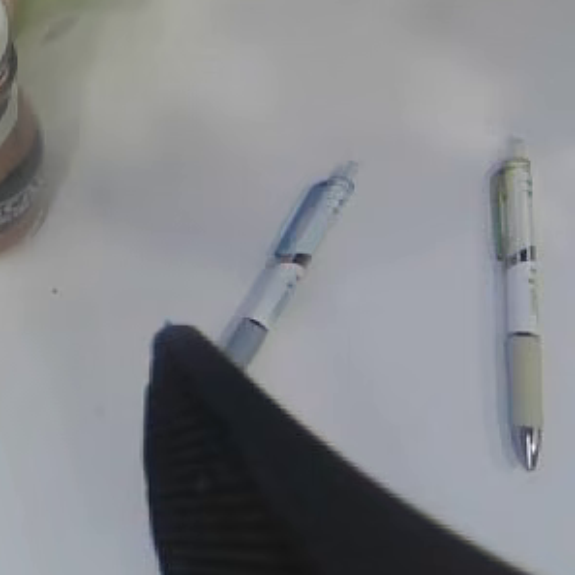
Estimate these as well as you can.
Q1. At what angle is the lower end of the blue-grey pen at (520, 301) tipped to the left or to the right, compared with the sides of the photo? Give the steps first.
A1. Ends: lower (531, 469); upper (509, 140)
Result: 4 degrees right

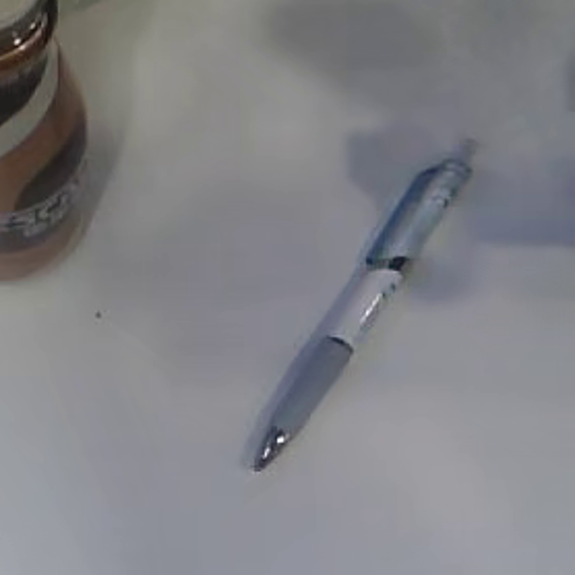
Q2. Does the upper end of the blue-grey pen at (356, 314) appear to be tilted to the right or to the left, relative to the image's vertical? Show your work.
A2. Ends: upper (466, 138); lower (256, 471)
Result: right

